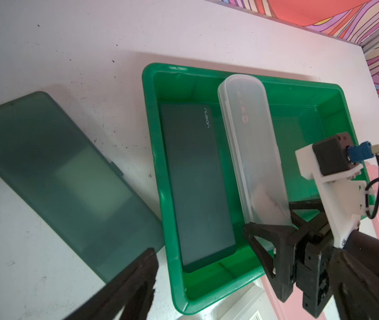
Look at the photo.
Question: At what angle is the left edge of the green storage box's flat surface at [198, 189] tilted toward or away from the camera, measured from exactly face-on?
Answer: toward the camera by 14°

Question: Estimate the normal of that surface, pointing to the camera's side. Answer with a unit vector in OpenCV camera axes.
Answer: x=0.19, y=-0.22, z=-0.96

